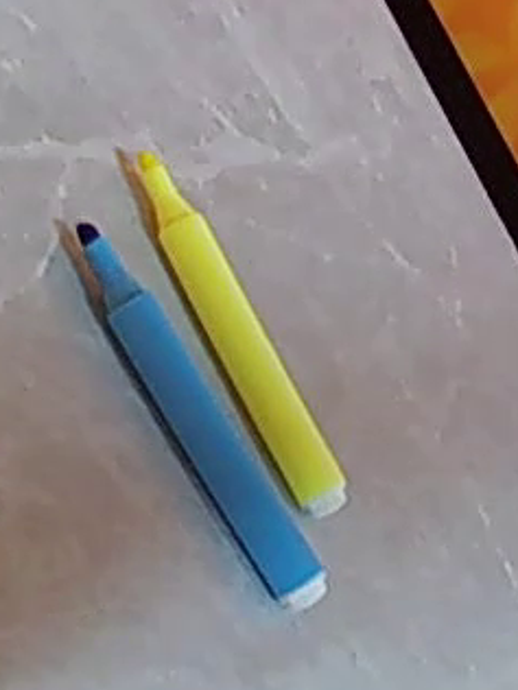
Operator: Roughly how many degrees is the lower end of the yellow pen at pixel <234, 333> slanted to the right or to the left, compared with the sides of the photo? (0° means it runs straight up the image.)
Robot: 28 degrees right
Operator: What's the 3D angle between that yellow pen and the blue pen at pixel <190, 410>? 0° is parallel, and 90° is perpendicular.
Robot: 8 degrees
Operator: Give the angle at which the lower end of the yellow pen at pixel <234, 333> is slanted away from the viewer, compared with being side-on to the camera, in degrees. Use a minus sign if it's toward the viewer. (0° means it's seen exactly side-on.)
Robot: -10
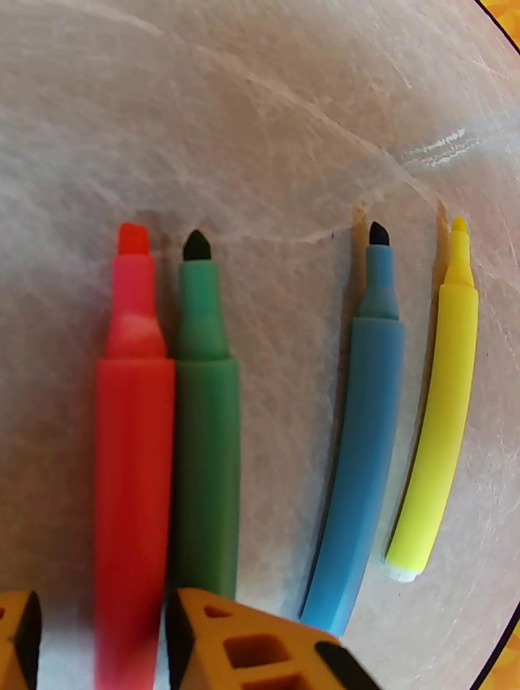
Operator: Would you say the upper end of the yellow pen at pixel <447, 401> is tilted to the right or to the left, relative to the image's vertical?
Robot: right
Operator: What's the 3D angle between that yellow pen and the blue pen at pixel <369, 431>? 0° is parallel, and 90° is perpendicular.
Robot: 6 degrees
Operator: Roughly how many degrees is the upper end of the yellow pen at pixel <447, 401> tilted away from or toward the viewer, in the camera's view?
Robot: 3 degrees away
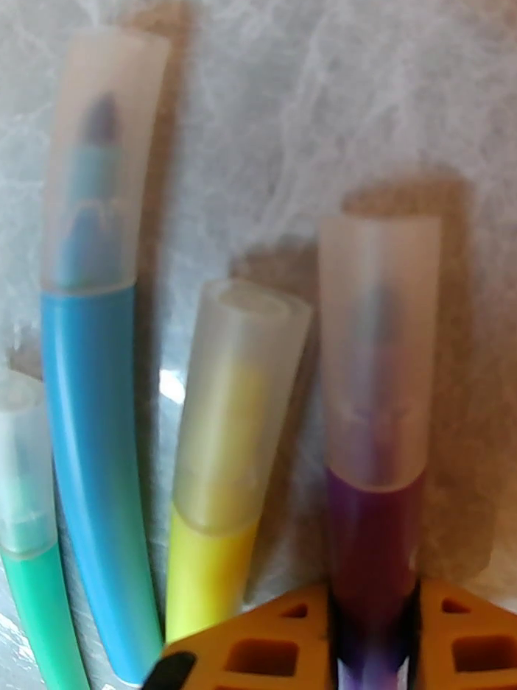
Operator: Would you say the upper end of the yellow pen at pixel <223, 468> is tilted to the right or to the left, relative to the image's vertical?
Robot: right
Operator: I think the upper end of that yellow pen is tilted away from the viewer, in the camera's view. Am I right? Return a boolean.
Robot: false
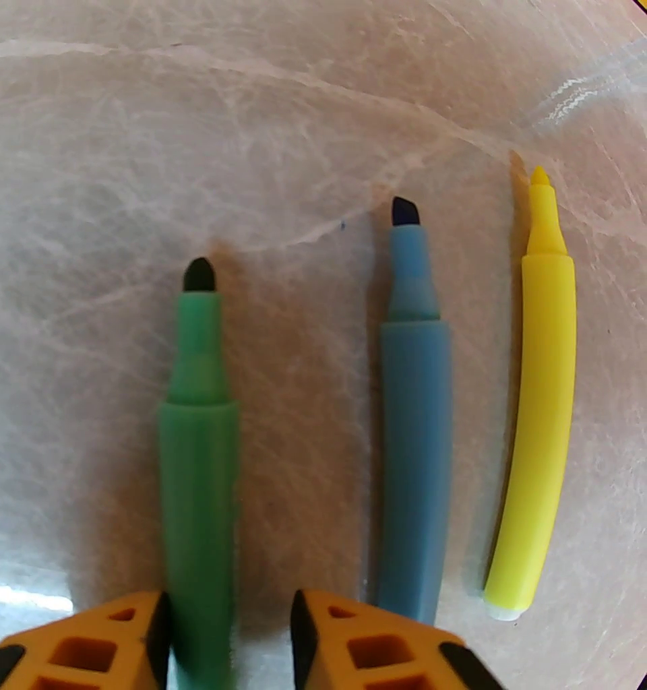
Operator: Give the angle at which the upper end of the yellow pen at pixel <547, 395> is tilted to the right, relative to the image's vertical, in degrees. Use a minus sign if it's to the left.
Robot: 5
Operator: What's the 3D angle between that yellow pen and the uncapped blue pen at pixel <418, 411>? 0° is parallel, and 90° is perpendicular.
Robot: 7 degrees
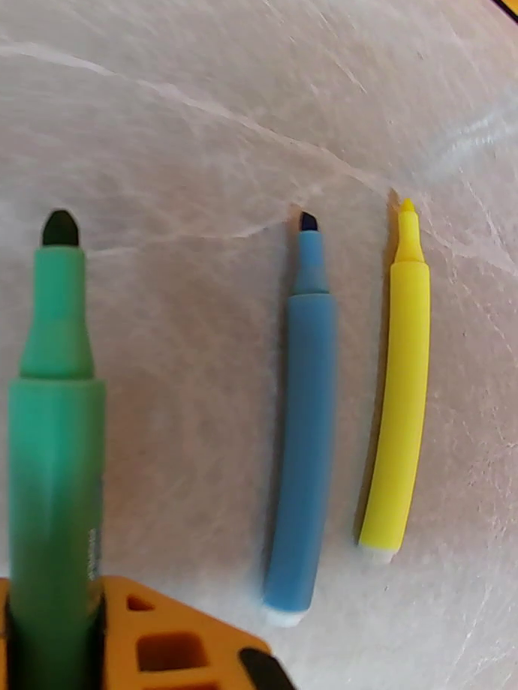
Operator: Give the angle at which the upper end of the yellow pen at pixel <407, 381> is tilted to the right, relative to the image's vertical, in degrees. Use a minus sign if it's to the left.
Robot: 5
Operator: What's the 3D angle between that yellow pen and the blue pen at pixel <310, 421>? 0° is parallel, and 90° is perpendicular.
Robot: 5 degrees
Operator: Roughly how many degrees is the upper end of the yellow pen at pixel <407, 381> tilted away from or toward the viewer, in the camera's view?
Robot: 6 degrees away
